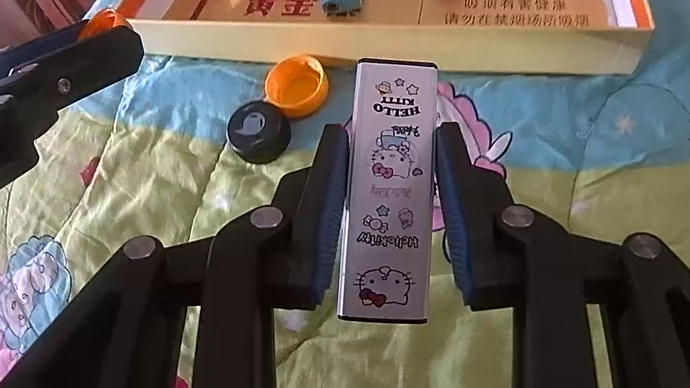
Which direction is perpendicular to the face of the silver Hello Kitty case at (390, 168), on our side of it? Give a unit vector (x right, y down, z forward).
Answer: x=-0.07, y=-0.15, z=-0.99
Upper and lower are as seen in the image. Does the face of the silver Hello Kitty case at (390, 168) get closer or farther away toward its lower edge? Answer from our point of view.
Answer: closer
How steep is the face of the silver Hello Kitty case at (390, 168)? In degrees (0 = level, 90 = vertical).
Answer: 16 degrees
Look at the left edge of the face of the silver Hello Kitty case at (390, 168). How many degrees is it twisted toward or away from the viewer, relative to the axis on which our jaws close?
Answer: toward the viewer by 2 degrees
